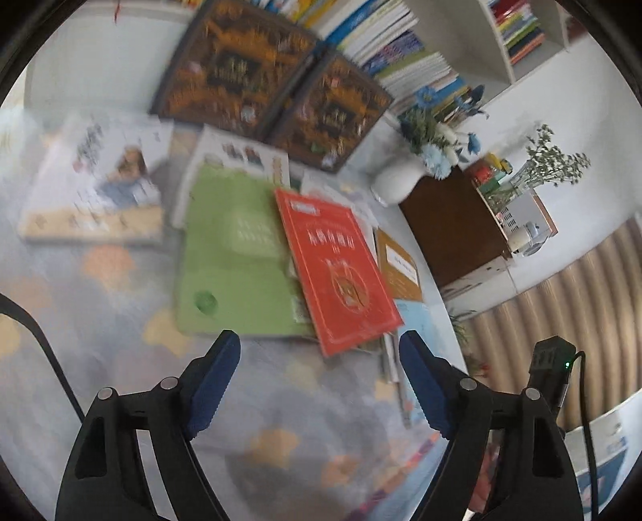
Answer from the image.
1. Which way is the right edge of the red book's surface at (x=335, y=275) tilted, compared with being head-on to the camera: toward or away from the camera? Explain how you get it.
Normal (right, down, forward): (0.62, -0.46, -0.63)
Result: away from the camera
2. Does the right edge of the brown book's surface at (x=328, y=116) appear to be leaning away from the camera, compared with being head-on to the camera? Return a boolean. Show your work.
Normal (right, down, forward): (0.43, 0.76, -0.48)
Result: true
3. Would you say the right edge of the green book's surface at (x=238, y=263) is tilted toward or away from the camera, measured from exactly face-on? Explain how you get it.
Normal (right, down, forward): (0.55, -0.47, -0.69)
Result: away from the camera
